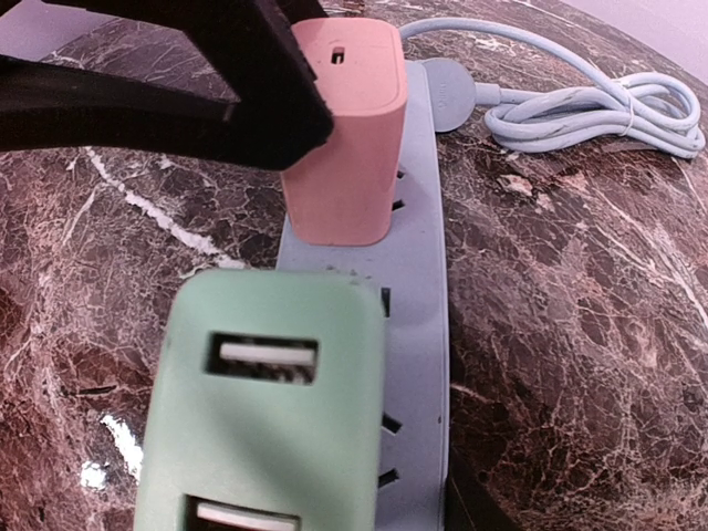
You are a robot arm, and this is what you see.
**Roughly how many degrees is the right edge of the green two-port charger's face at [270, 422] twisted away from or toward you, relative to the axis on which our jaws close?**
toward by 4 degrees

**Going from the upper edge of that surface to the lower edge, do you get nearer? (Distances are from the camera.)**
yes

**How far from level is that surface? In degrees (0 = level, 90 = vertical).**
4 degrees

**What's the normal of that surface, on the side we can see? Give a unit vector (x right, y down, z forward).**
x=-0.06, y=-0.52, z=-0.85

